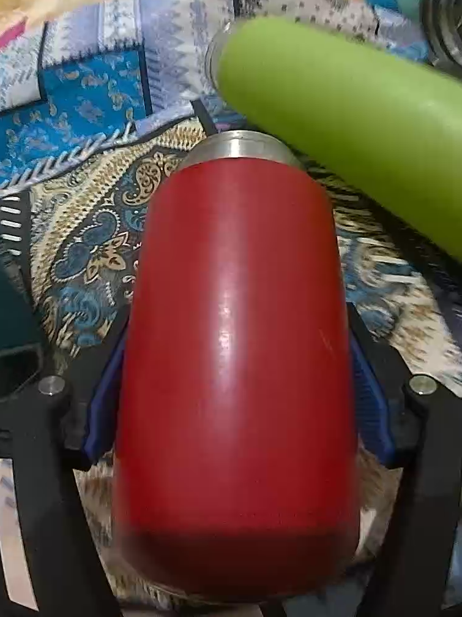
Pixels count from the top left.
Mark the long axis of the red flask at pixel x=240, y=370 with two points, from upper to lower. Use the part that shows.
x=244, y=131 and x=235, y=601
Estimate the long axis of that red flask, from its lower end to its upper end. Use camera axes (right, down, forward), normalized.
x=0.03, y=-0.93, z=0.38
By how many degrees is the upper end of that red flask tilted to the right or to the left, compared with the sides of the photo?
1° right.
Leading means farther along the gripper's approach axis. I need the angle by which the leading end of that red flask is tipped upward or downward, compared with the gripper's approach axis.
38° up.
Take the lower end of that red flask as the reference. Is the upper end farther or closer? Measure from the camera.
Farther.
